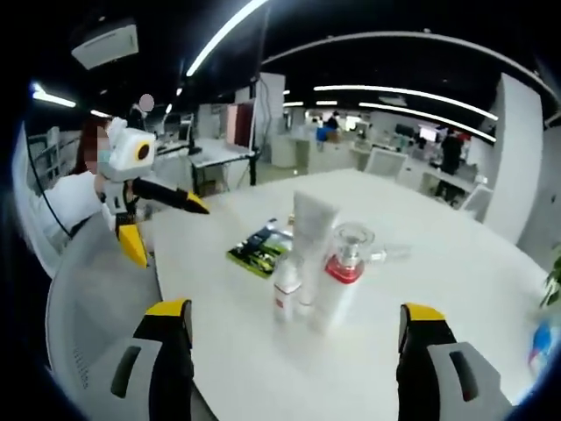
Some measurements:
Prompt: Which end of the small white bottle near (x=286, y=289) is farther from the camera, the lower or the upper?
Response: Lower.

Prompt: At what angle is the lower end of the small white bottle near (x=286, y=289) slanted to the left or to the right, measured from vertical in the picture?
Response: 2 degrees left.

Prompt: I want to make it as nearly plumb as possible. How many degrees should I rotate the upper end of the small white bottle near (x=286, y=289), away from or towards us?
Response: Turn it 6 degrees towards us.

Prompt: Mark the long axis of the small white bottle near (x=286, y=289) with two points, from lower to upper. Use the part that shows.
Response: (x=285, y=321) and (x=287, y=256)

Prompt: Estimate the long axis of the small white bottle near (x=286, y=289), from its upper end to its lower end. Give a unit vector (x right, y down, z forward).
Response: x=-0.02, y=0.93, z=0.36

